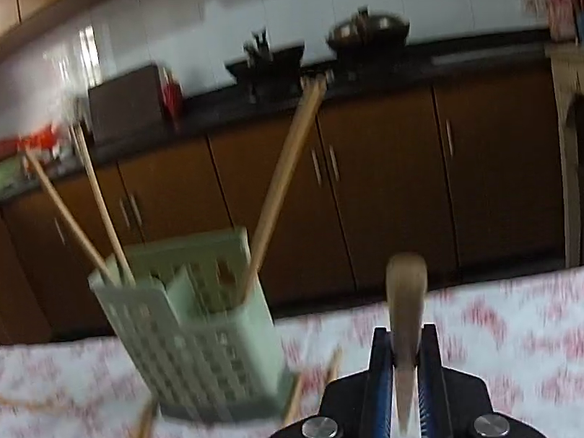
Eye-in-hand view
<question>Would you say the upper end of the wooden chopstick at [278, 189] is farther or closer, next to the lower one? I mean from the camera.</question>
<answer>closer</answer>
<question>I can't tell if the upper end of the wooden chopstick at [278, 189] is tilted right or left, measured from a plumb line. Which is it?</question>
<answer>right</answer>
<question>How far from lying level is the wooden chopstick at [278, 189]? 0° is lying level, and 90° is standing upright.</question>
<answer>57 degrees</answer>
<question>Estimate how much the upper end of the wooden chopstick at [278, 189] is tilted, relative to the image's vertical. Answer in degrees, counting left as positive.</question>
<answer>-19</answer>
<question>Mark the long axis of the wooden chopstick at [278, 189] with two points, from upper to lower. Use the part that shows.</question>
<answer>[321, 76] and [241, 305]</answer>
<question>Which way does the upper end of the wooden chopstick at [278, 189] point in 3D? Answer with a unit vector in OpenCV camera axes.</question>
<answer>x=0.32, y=-0.90, z=-0.30</answer>
